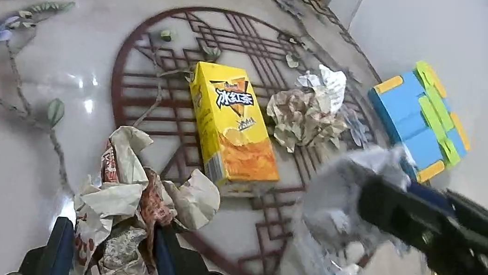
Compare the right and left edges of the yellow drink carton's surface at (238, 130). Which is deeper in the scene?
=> the right edge
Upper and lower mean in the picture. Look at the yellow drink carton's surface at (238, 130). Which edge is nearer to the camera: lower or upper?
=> the lower edge
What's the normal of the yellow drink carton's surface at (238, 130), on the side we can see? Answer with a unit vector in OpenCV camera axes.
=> (0.48, -0.53, -0.70)
